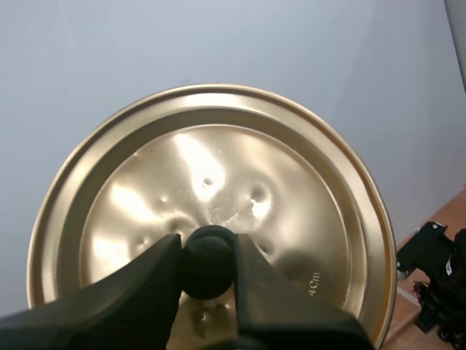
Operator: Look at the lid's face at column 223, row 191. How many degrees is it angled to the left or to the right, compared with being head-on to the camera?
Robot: 4° left
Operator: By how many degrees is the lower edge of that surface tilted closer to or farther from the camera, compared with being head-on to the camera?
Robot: 4° closer
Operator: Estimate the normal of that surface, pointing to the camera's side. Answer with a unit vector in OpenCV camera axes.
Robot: x=-0.04, y=-0.13, z=-0.99
